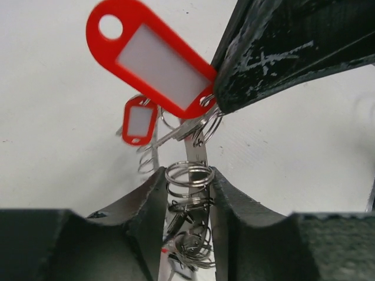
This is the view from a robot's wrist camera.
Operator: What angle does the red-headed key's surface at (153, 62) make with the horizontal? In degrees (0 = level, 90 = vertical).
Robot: 65°
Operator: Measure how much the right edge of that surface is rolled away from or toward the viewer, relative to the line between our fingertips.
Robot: 15° away
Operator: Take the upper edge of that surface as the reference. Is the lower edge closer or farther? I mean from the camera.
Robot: Farther
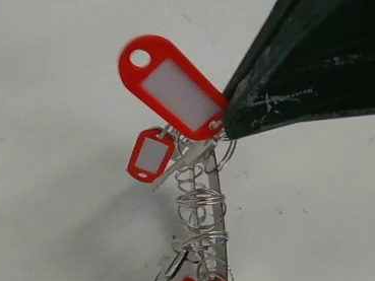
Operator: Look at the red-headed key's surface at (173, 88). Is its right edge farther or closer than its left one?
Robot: Farther
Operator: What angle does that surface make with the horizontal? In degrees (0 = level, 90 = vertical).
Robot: 74°
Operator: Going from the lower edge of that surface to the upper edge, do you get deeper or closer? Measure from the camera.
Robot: Closer
